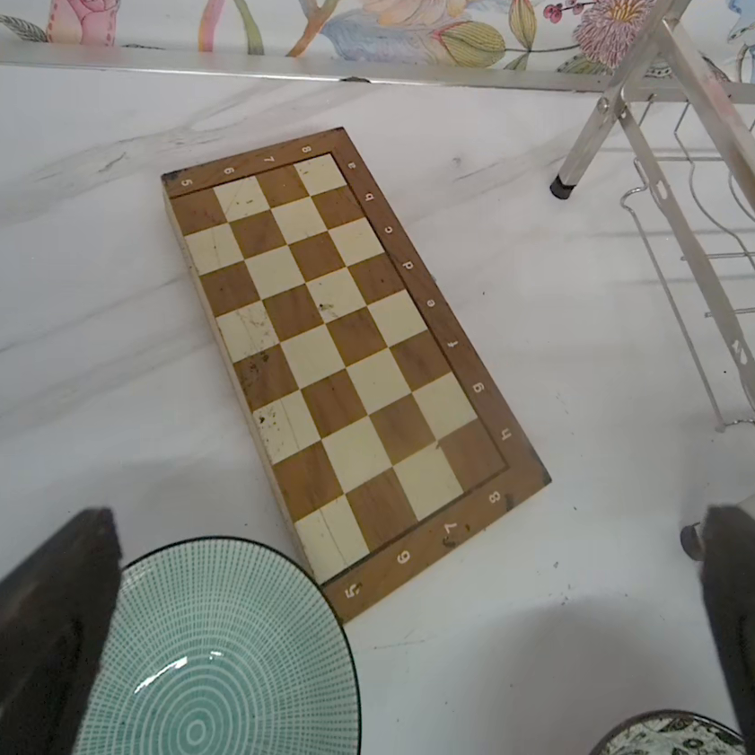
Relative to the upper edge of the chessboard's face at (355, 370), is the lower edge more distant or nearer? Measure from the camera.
nearer

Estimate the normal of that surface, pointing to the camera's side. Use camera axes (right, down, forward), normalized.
x=0.15, y=-0.38, z=-0.91

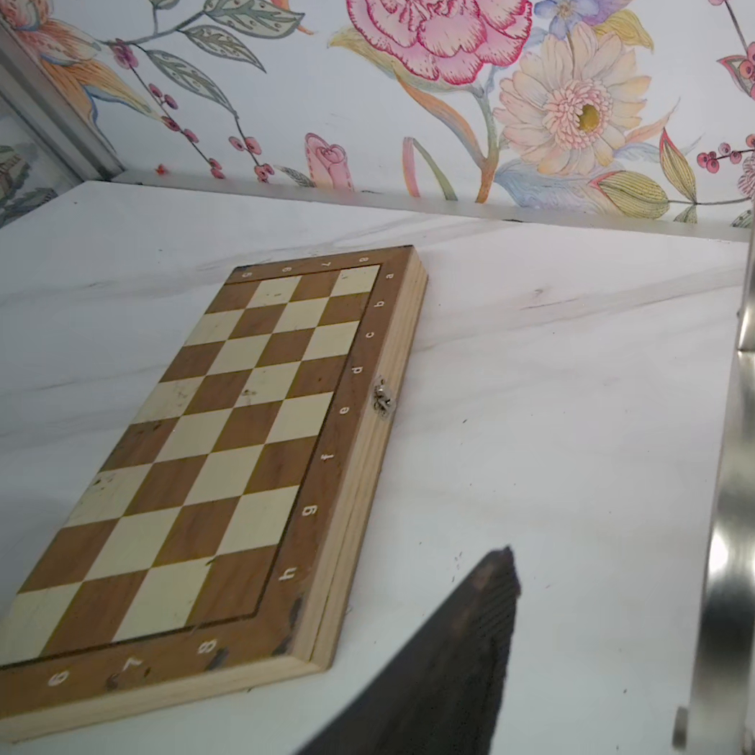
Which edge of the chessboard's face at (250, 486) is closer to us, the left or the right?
the right edge

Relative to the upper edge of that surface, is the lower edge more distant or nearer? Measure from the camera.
nearer

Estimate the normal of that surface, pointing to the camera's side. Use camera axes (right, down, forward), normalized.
x=-0.42, y=-0.62, z=-0.67

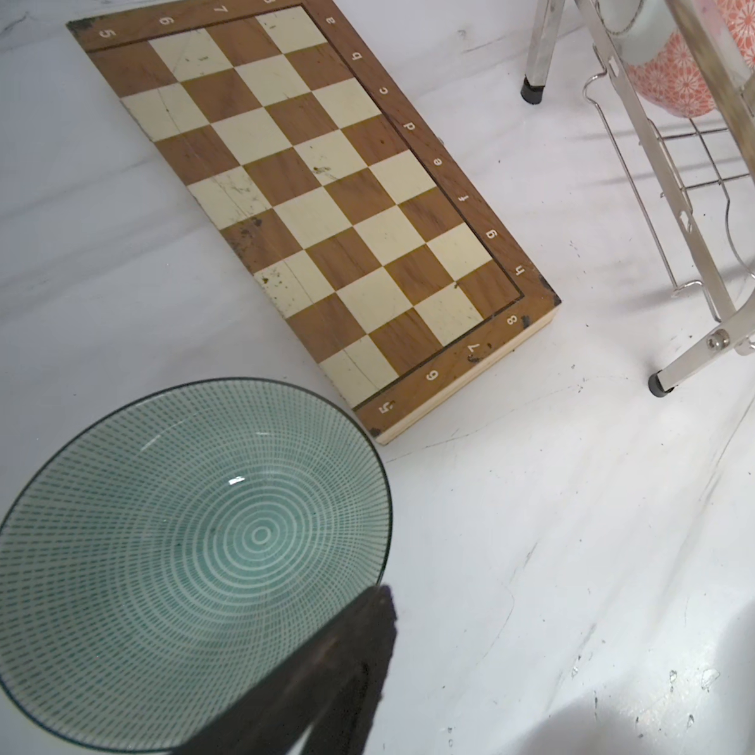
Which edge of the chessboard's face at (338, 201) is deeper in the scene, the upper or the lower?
the upper edge

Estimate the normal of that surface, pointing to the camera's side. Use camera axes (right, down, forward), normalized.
x=-0.13, y=-0.27, z=-0.95

